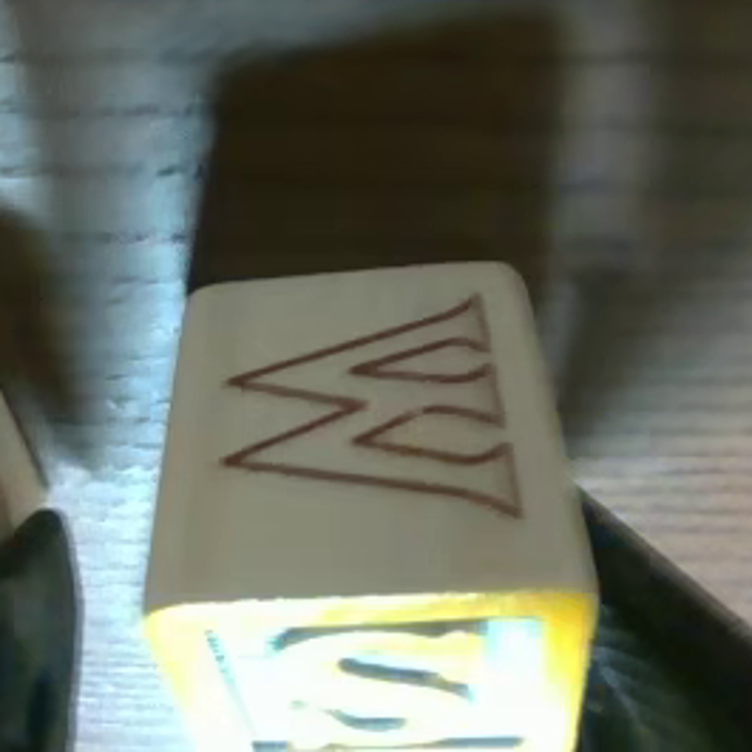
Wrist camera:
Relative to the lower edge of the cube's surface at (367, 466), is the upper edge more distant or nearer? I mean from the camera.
more distant
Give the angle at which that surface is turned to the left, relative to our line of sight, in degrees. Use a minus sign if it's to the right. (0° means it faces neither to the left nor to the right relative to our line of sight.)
3
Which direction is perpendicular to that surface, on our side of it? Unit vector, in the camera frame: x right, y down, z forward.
[-0.04, -0.61, -0.79]
